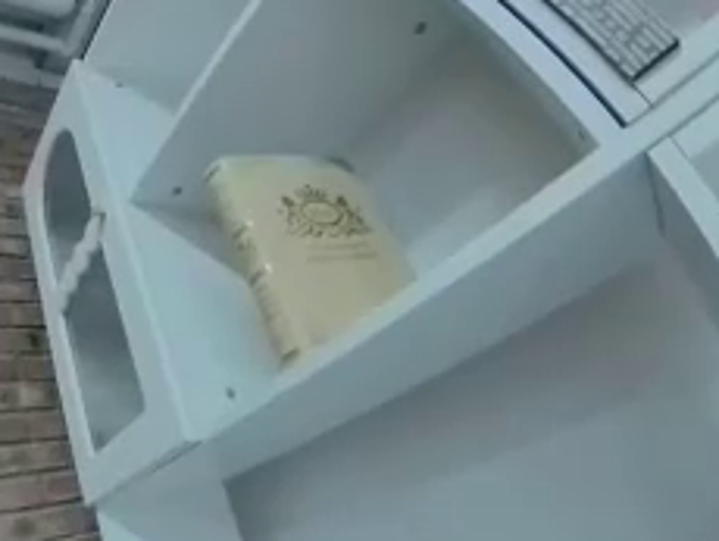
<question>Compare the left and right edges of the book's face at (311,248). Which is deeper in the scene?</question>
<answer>the right edge</answer>
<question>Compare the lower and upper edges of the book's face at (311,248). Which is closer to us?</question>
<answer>the lower edge</answer>
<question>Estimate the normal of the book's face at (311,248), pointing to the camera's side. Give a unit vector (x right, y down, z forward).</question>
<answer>(0.51, -0.55, -0.66)</answer>
